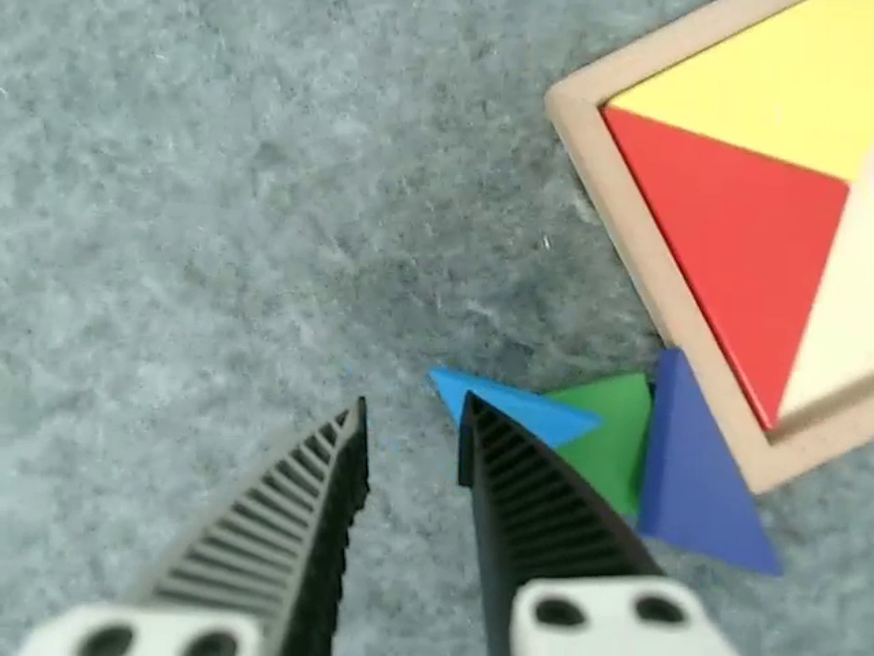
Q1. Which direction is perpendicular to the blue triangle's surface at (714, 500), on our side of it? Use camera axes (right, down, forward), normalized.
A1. (0.33, -0.04, -0.94)

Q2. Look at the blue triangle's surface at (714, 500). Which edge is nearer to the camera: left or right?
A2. the left edge

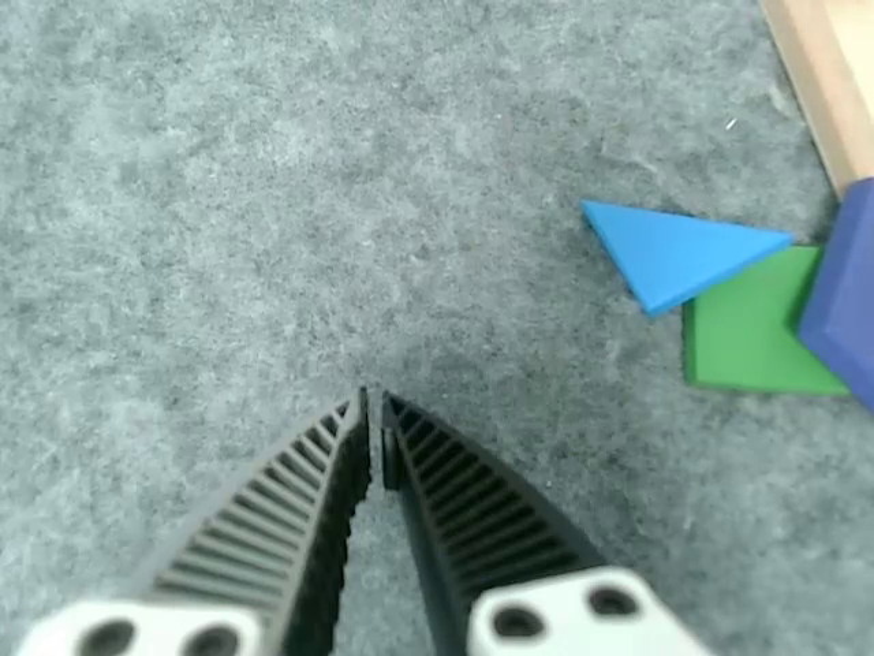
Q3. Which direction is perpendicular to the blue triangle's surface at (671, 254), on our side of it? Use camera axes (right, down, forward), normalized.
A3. (-0.41, -0.26, -0.87)

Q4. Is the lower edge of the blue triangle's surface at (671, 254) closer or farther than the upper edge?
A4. closer

